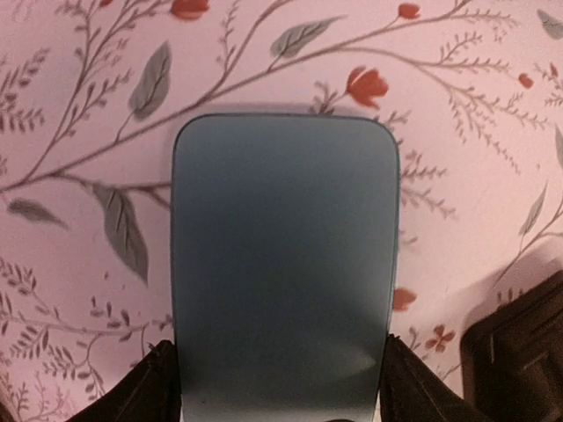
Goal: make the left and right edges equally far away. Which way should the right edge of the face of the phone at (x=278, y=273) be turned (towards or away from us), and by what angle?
0°
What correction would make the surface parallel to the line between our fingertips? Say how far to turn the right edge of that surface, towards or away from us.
turn it 1° towards us
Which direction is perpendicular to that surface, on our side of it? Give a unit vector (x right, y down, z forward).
(0.01, 0.01, -1.00)
